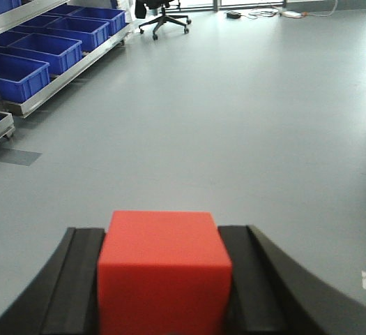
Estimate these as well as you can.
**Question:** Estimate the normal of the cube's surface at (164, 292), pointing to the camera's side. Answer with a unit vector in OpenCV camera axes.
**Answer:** x=0.09, y=0.38, z=-0.92

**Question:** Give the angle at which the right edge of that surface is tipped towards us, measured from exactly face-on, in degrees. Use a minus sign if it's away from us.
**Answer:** -3

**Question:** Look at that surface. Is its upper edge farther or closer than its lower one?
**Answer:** closer

